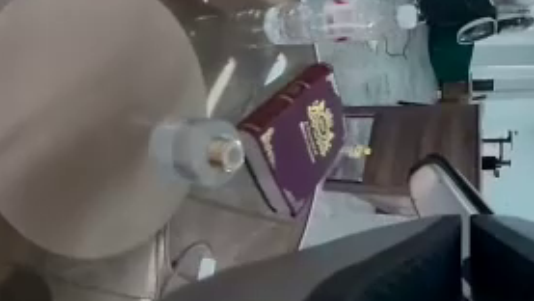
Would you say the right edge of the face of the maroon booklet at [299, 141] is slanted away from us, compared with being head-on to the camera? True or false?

True.

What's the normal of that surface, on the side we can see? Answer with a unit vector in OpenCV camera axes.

[0.74, 0.07, -0.67]

